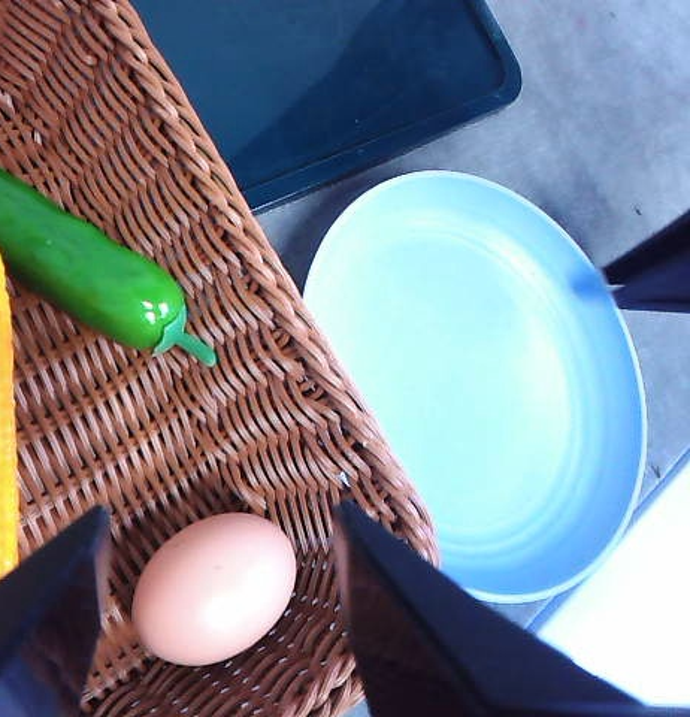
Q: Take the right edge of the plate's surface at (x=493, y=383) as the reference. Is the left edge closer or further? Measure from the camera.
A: Closer
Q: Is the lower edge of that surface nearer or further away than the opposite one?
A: Nearer
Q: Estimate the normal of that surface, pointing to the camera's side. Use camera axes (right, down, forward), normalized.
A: (0.51, -0.23, -0.83)
